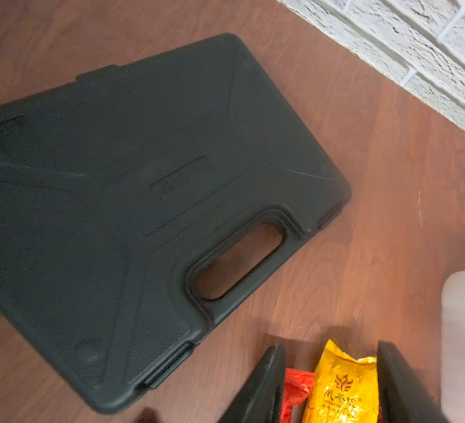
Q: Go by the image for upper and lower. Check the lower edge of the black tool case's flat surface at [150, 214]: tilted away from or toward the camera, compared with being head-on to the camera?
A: toward
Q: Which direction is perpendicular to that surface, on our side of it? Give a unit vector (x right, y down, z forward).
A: (0.01, -0.26, -0.97)
